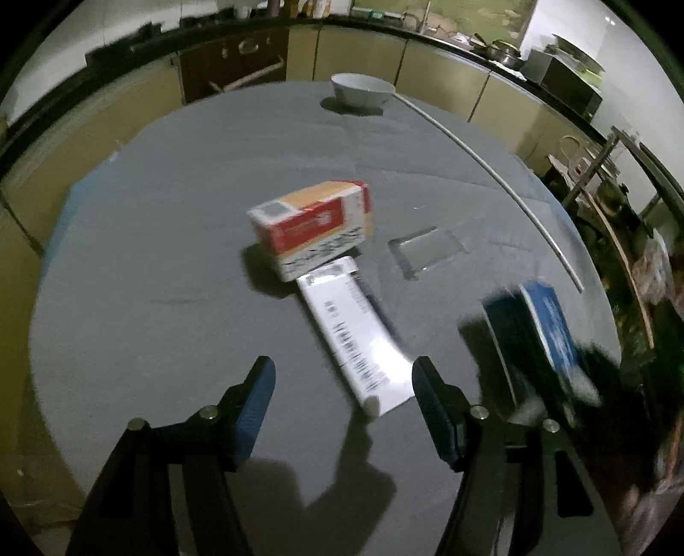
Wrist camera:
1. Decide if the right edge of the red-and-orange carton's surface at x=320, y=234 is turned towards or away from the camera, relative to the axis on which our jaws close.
Away.
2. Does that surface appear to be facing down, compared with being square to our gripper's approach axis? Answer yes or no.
Yes.
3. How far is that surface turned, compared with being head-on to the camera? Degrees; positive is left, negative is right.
-34
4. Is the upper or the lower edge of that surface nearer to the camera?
Upper.
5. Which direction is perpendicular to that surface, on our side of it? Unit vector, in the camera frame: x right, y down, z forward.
(0.59, 0.45, -0.67)
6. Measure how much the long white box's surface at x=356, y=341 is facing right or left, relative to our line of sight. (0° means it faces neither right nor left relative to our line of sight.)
9 degrees right.
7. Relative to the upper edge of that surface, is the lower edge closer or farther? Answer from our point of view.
Closer.
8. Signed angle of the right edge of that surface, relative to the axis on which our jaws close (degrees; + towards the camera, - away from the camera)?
-4
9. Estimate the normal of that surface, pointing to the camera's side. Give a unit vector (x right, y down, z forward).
(0.09, -0.51, -0.86)
